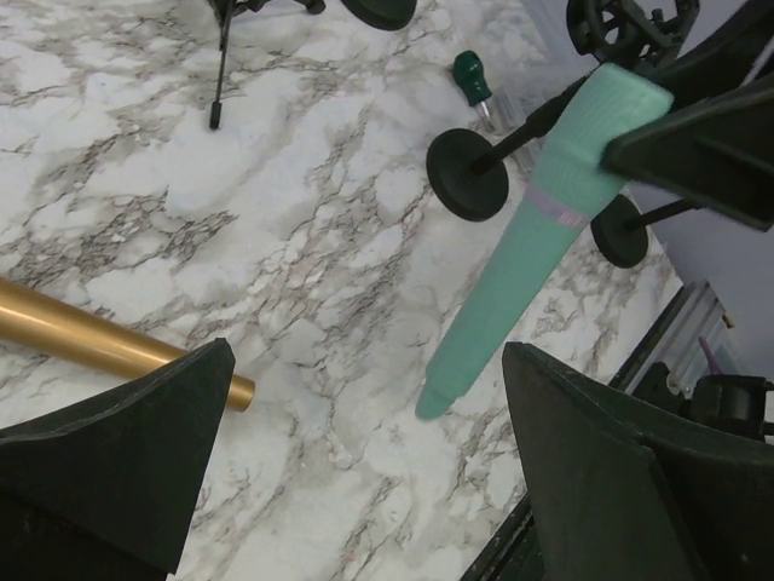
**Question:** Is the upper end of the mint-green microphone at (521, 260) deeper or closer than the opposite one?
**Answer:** closer

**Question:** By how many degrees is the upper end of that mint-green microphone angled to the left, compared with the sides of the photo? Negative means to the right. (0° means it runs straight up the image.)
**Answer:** -30

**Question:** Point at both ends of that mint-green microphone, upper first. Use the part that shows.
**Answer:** (630, 72) and (426, 421)

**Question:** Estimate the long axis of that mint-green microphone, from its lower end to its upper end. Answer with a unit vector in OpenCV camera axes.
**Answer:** x=0.32, y=-0.78, z=-0.54

